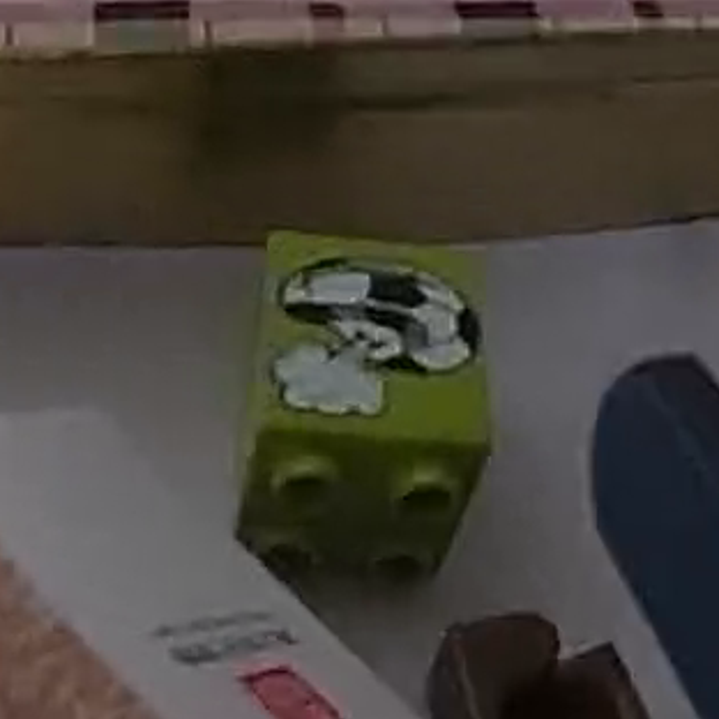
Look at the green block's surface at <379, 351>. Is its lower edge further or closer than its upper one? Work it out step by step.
Normal (right, down, forward): x=0.18, y=-0.67, z=-0.72
Result: closer
